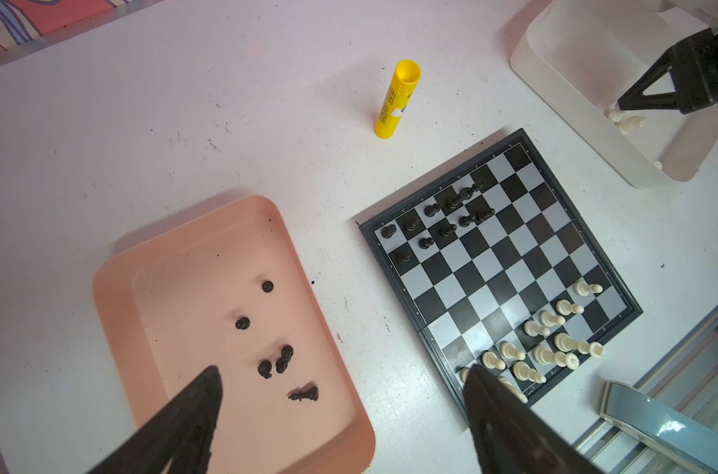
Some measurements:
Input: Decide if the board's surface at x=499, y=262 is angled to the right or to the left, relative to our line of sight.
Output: to the right
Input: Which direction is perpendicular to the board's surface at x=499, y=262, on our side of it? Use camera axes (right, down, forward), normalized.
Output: x=0.15, y=-0.17, z=-0.97
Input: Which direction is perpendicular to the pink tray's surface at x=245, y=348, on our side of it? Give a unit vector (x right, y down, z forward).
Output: x=0.14, y=-0.16, z=-0.98
